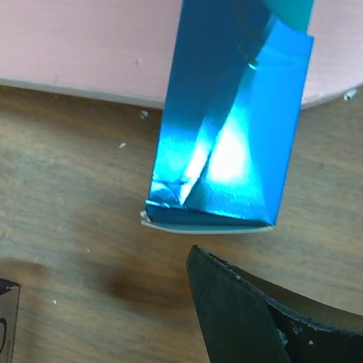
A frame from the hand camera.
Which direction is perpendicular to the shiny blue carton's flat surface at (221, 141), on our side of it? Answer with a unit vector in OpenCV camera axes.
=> [-0.03, -0.19, -0.98]
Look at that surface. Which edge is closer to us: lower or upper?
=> the lower edge
